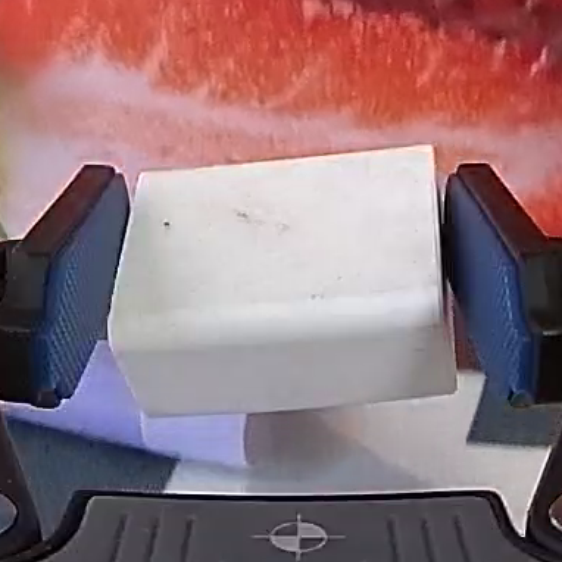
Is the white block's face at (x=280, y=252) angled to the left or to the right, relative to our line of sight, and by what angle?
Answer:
13° to the left
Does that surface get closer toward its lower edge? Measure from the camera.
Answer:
Yep
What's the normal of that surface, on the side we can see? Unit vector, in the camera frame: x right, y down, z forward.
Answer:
(-0.18, -0.55, -0.82)
